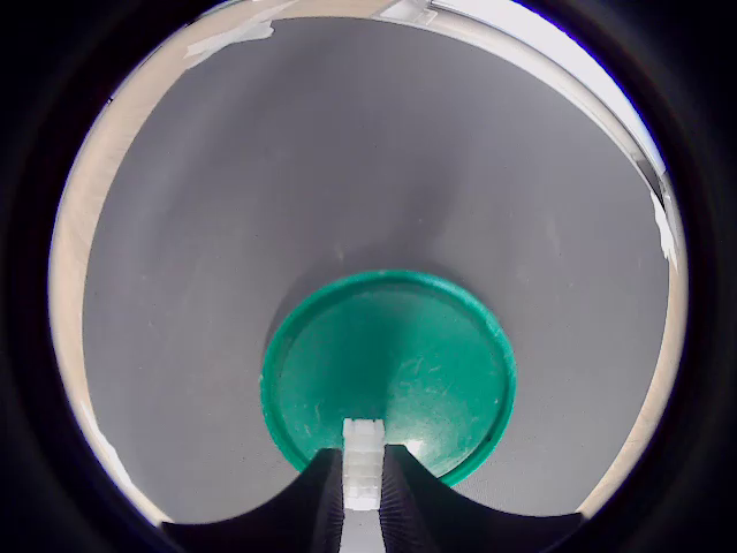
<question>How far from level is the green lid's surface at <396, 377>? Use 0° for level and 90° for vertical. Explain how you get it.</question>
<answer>Normal (right, down, forward): x=-0.02, y=-0.08, z=-1.00
Up: x=-0.01, y=-0.09, z=-1.00
Result: 1°</answer>
